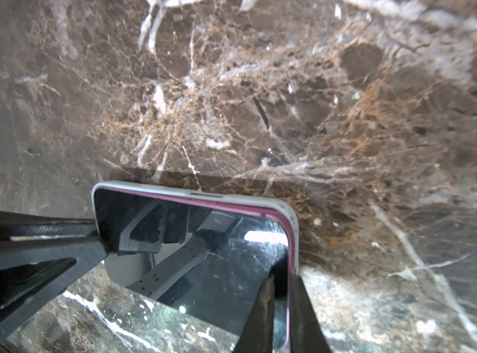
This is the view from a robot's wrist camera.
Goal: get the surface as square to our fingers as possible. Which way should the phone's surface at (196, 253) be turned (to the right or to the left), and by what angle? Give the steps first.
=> Normal (right, down, forward): x=-0.53, y=0.21, z=-0.82
Fingers: x=0.18, y=-0.46, z=0.87
Result: Turn it 21 deg to the right
